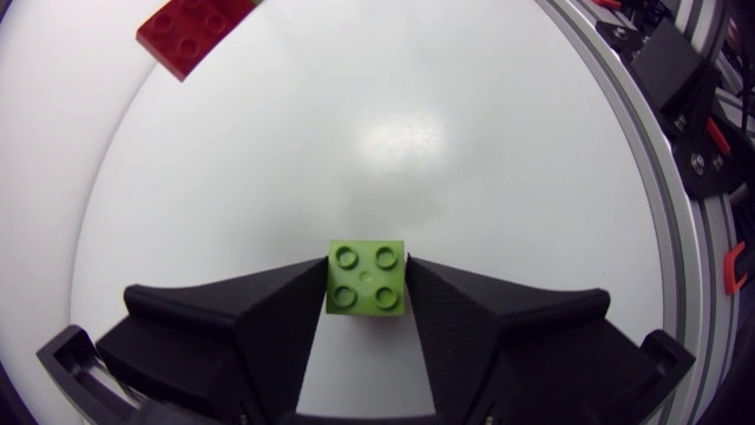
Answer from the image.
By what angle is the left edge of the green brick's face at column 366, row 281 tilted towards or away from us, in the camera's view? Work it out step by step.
Normal (right, down, forward): [-0.06, -0.25, -0.97]
Result: 6 degrees away from us
